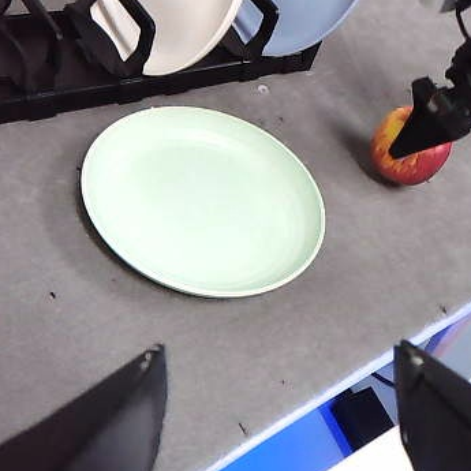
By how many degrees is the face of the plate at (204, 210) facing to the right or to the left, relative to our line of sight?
right by 15°
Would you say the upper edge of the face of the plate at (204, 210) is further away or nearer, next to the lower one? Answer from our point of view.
further away
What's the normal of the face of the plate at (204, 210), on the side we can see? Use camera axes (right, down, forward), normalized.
(0.24, -0.59, -0.77)
